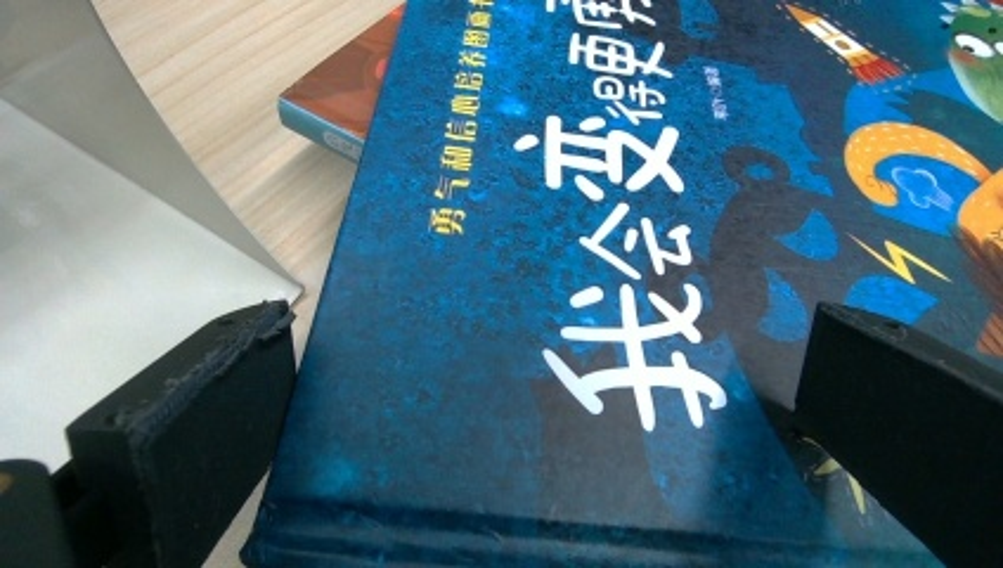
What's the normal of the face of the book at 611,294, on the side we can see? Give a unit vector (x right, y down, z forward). [0.10, -0.52, -0.85]
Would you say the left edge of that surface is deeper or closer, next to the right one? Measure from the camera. Closer
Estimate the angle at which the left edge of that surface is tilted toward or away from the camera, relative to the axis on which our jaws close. Toward the camera by 5 degrees
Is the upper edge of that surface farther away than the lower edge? Yes
